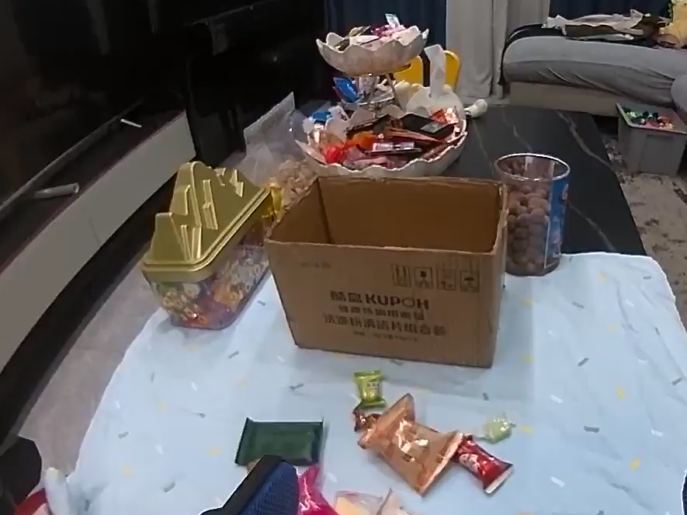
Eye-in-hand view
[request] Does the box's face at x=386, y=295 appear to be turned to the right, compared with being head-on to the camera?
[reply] No.
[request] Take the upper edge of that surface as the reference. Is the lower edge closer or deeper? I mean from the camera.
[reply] Deeper.
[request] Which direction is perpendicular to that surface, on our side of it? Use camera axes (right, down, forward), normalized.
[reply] [-0.34, 0.59, -0.73]
